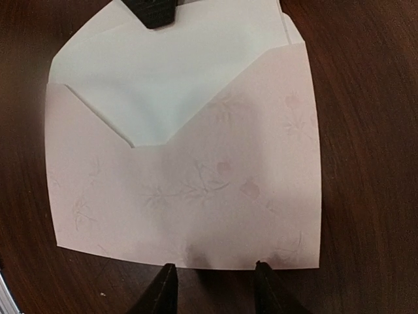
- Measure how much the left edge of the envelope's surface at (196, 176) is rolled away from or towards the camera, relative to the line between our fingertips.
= Away by 7 degrees.
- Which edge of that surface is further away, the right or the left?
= Left.
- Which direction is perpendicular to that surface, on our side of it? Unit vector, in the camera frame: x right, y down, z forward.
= [-0.15, 0.00, -0.99]
